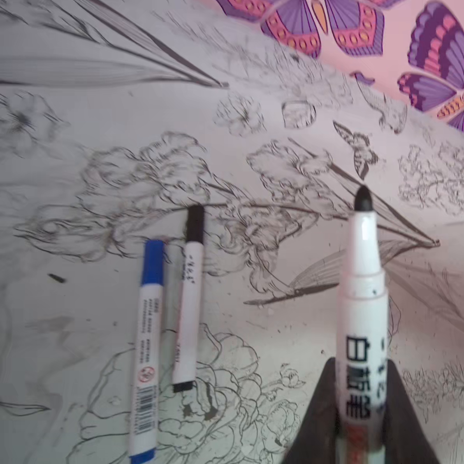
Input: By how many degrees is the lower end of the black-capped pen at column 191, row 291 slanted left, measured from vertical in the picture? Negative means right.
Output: 4
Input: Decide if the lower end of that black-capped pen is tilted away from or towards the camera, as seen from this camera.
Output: Towards the camera.
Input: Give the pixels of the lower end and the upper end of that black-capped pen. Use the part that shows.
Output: column 184, row 390 and column 197, row 204
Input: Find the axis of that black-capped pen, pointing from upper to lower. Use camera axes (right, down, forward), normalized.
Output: [0.00, 0.90, -0.43]
